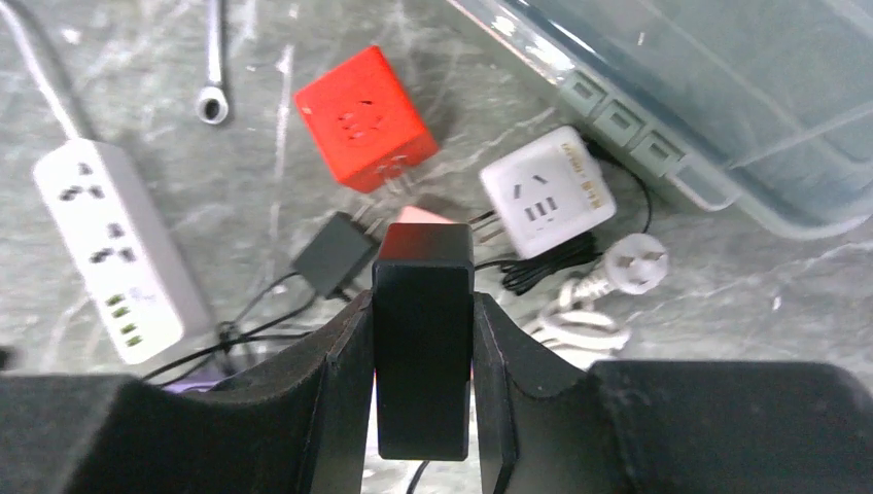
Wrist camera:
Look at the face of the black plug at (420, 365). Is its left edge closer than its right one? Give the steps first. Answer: Normal (right, down, forward): (-0.09, 0.25, -0.96)
Result: No
